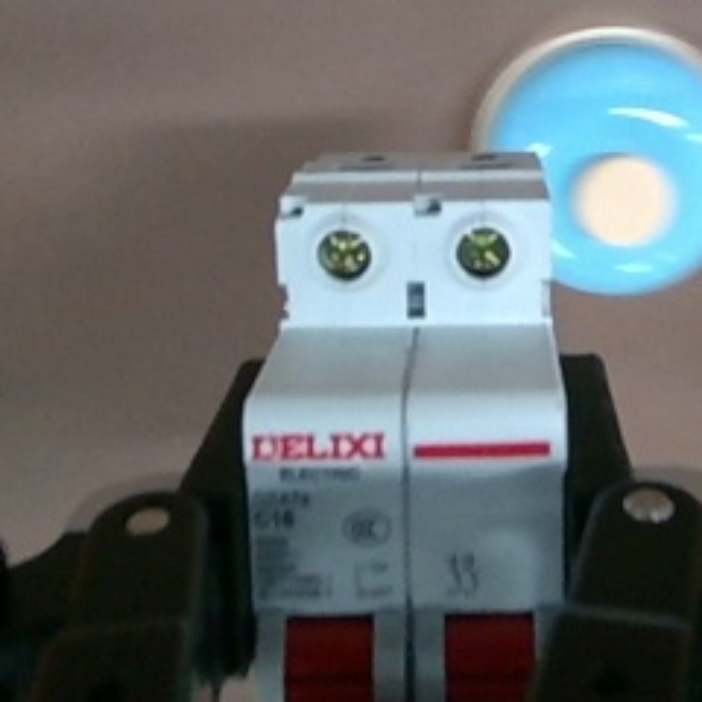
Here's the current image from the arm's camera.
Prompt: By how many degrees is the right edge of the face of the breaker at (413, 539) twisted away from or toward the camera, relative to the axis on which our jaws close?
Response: away by 1°

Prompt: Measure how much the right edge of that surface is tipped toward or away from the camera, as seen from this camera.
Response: toward by 3°

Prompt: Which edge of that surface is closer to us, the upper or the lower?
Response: upper

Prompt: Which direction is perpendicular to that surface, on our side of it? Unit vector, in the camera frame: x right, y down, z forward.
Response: [-0.10, 0.31, -0.95]

